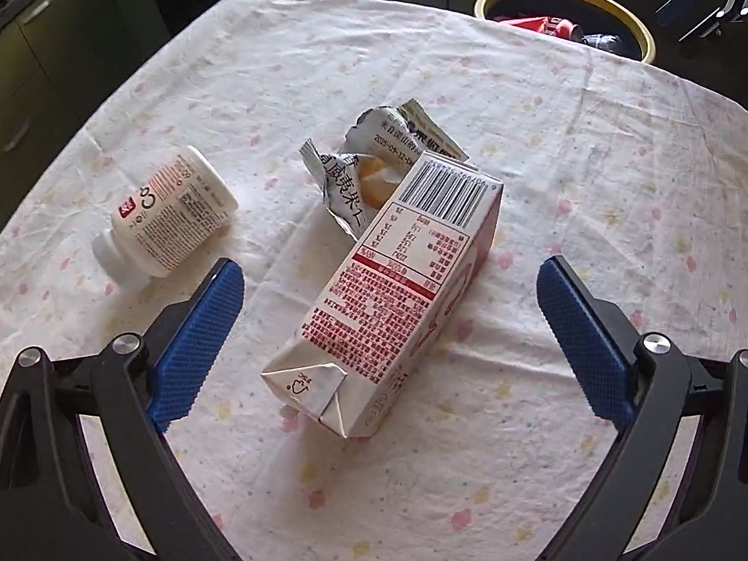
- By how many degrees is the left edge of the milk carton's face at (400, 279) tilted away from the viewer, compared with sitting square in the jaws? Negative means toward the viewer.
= 6
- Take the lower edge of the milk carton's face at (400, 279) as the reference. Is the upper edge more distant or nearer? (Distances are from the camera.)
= More distant.
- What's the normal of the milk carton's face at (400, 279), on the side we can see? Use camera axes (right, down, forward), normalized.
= x=-0.11, y=-0.37, z=-0.92
